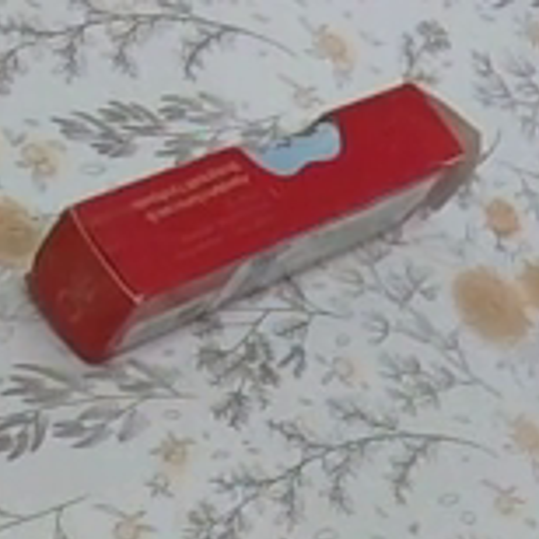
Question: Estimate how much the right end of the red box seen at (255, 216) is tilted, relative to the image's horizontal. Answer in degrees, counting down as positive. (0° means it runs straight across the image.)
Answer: -23

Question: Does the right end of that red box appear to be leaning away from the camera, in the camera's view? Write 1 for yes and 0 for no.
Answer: 1

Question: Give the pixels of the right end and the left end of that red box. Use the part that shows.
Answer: (474, 125) and (39, 308)

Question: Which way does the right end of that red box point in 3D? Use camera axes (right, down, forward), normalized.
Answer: x=0.71, y=-0.32, z=0.62

